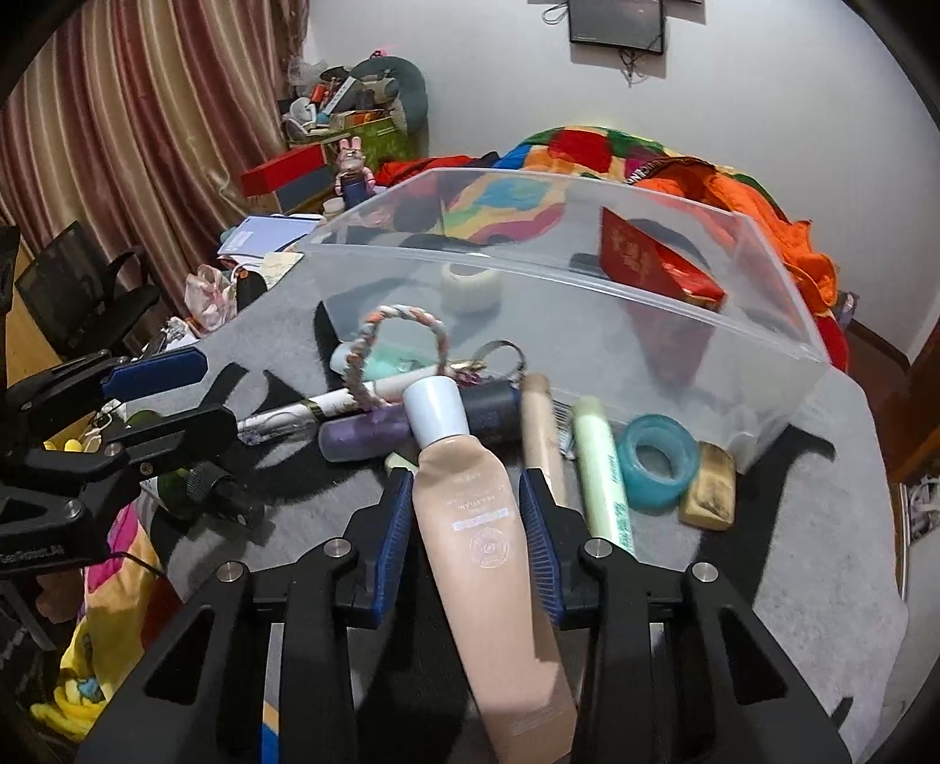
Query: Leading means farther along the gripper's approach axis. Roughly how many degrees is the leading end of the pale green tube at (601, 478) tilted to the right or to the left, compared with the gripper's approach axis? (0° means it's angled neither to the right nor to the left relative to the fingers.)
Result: 0°
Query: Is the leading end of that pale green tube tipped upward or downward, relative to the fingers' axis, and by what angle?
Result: 34° up
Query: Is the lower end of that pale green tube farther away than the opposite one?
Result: Nope
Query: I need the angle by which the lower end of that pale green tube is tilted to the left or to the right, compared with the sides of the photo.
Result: 12° right
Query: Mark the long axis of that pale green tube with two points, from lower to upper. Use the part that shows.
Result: (615, 559) and (582, 397)
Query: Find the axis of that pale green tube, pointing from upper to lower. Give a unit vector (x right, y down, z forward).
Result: (0.01, 0.74, -0.67)
